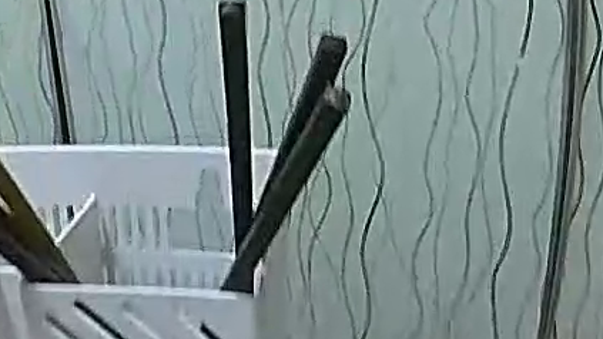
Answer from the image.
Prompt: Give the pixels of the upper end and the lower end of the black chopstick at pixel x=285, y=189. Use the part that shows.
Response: x=341, y=85 and x=228, y=293

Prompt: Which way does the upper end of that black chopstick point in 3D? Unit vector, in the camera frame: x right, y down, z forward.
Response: x=0.34, y=-0.61, z=-0.71

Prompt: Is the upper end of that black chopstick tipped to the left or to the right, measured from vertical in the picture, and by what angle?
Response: 29° right

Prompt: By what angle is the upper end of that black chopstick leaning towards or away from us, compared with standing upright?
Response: 29° towards

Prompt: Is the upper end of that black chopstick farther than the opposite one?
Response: nope

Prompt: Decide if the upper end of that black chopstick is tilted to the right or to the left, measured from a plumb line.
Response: right

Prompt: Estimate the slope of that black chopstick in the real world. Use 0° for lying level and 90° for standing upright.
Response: 56°

